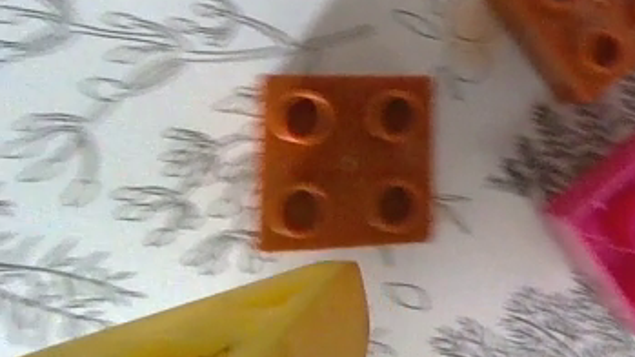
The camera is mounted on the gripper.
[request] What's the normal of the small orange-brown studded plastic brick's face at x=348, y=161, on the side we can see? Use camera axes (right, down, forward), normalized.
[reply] (-0.03, 0.08, -1.00)
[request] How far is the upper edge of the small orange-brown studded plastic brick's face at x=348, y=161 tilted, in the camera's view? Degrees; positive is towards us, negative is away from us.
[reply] 3
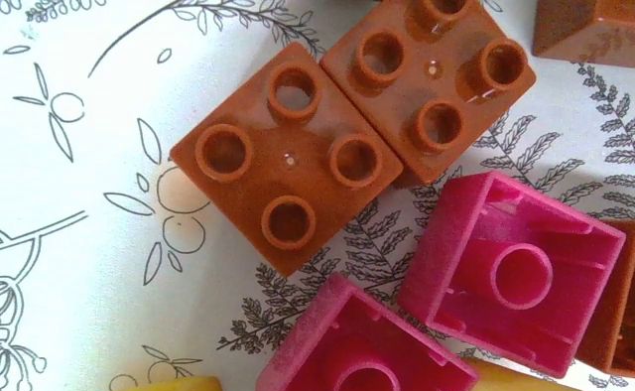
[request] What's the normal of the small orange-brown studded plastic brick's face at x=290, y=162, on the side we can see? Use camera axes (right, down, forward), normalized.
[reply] (0.08, -0.07, -0.99)
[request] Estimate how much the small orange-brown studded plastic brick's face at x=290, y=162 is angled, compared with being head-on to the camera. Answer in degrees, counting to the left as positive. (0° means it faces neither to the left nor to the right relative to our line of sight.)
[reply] -1
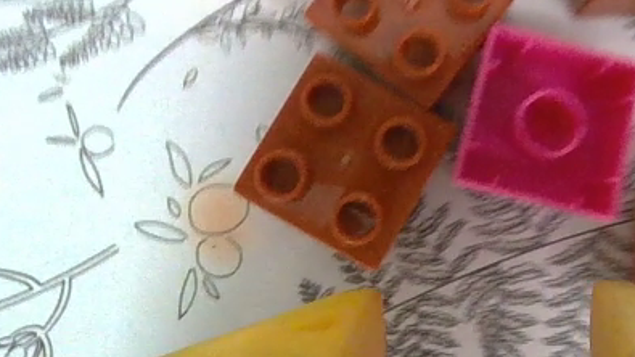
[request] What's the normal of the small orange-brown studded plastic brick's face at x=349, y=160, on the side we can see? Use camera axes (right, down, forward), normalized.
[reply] (-0.14, 0.02, -0.99)
